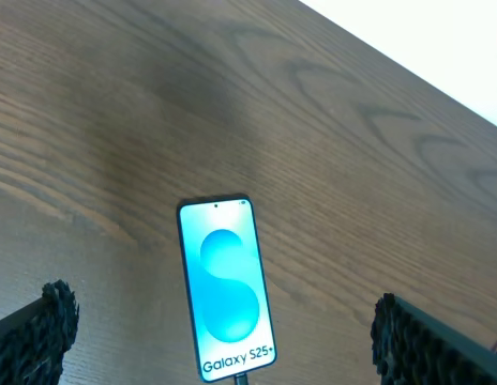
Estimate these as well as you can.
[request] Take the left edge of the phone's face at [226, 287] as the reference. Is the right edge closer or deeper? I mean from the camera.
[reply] Deeper
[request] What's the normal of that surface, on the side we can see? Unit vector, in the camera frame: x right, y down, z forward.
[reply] [0.39, -0.20, -0.90]
